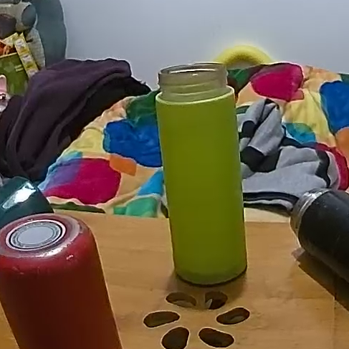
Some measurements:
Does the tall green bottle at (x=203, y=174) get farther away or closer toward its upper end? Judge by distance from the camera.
Closer.
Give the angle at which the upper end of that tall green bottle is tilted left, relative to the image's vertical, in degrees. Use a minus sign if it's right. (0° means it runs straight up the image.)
3
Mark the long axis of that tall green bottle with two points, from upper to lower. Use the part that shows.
(x=196, y=63) and (x=209, y=284)
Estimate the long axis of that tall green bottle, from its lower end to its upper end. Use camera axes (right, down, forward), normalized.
x=-0.07, y=-0.92, z=-0.38
